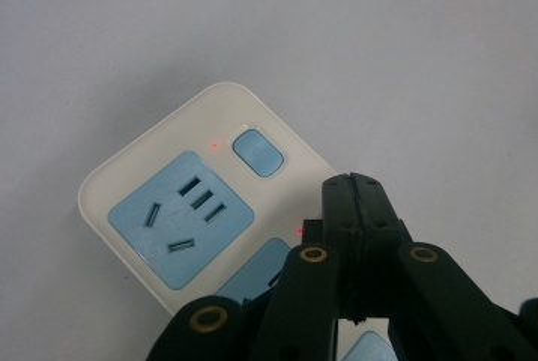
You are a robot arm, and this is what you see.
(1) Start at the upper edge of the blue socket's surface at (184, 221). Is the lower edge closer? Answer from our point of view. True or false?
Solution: true
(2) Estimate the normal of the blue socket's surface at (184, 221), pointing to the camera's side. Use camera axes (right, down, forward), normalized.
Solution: [0.02, -0.30, -0.95]
